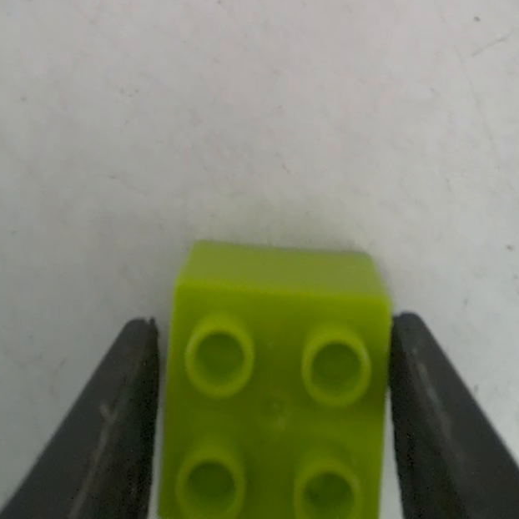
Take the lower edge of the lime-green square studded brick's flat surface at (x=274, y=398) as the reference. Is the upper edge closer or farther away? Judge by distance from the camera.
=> closer
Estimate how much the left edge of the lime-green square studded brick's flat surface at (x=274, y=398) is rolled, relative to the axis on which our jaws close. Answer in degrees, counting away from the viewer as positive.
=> 0
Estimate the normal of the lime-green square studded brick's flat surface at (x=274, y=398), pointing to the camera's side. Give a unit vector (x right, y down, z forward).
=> (-0.01, 0.28, -0.96)
